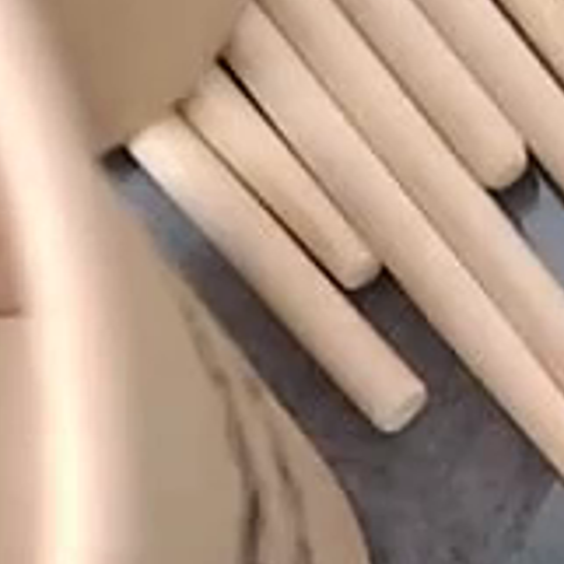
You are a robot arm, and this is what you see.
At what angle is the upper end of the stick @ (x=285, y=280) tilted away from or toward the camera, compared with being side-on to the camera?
away by 29 degrees

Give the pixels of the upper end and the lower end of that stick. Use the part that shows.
(x=147, y=129) and (x=411, y=419)

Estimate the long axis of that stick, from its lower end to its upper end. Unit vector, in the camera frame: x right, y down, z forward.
[-0.58, -0.65, 0.49]

